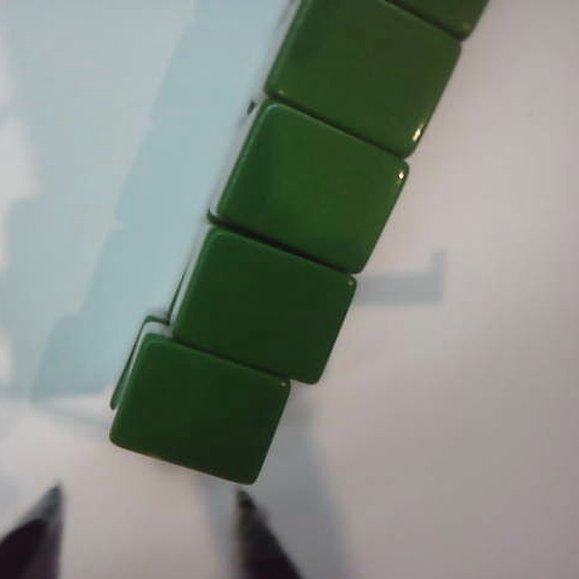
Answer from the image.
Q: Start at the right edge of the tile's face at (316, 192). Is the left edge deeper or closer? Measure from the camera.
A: closer
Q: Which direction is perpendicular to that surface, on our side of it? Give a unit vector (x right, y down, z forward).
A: x=0.22, y=0.16, z=-0.96
